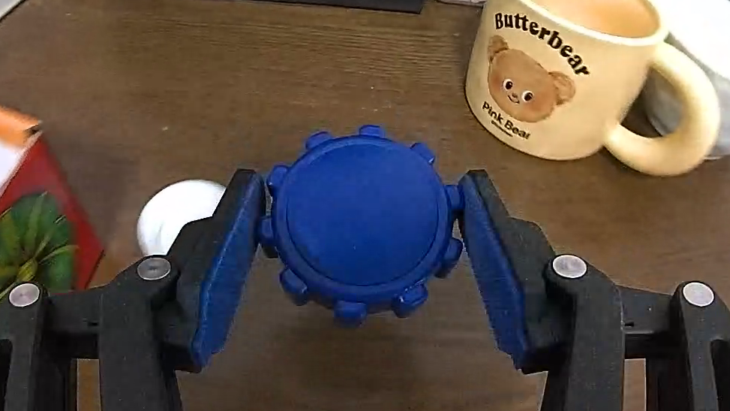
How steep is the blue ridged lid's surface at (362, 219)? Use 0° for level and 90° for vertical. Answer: 15°
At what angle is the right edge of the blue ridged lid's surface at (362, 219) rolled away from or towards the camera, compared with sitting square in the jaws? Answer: Away from the camera by 3°
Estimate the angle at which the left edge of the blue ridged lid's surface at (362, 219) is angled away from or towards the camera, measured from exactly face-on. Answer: Towards the camera by 4°
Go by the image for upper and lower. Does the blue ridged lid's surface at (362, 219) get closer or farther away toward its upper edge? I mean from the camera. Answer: Farther away
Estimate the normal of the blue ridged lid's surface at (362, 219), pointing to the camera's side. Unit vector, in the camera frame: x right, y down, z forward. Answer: (0.07, -0.34, -0.94)
